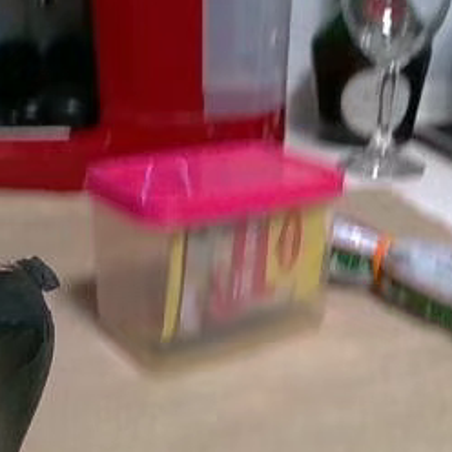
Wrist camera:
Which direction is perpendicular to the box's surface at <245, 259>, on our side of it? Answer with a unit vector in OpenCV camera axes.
[0.53, 0.38, -0.76]
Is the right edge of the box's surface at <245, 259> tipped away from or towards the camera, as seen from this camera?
Away
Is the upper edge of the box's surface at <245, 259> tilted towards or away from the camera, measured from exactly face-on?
Towards
